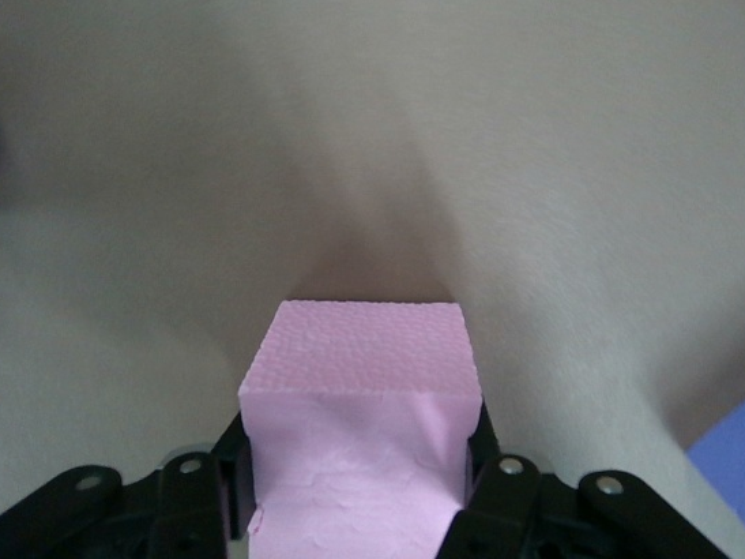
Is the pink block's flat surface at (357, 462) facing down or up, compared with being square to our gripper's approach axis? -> Down.
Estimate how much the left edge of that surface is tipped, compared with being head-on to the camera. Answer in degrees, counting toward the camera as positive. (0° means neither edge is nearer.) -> -2
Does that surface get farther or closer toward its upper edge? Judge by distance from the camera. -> Closer.
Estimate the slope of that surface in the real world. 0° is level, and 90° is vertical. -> 1 degree.
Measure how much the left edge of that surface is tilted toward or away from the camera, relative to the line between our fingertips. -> 2 degrees toward.
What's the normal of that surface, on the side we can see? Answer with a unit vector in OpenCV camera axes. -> (-0.01, 0.35, -0.94)
